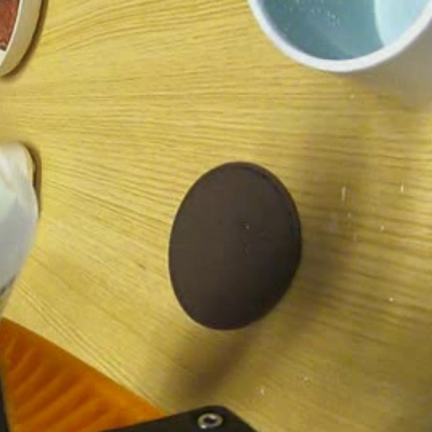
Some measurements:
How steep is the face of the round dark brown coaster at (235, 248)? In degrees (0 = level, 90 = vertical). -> 2 deg.
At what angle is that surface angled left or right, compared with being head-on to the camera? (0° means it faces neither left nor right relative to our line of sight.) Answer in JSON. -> {"direction": "left", "degrees": 34}
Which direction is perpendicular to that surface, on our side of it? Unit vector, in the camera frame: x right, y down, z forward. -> [-0.59, -0.02, -0.81]
